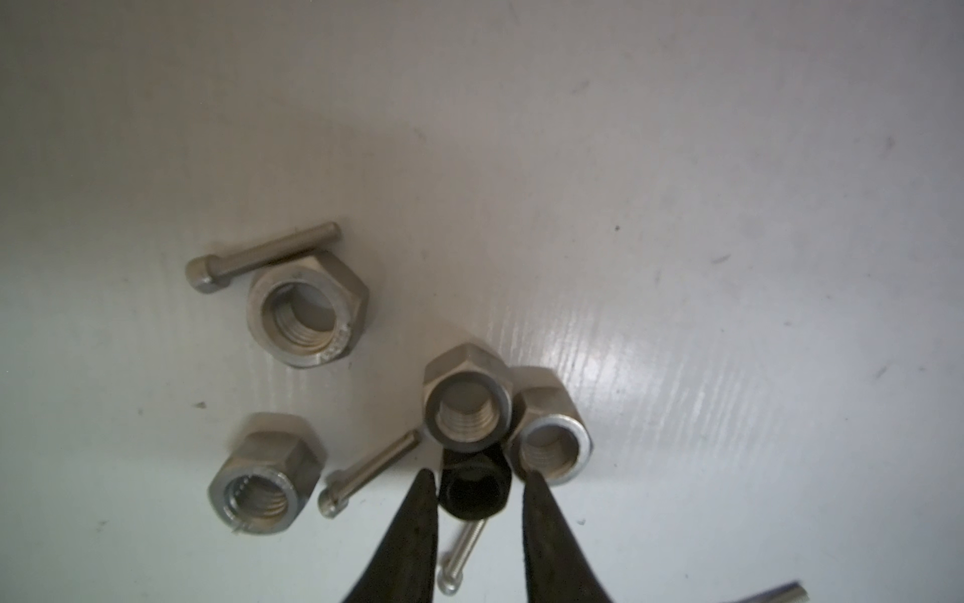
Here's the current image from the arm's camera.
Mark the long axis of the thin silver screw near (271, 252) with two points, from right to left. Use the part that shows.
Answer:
(340, 228) and (188, 281)
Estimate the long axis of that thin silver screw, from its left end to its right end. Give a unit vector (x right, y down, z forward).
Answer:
x=0.95, y=-0.31, z=-0.01
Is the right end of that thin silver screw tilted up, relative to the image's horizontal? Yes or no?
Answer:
Yes.
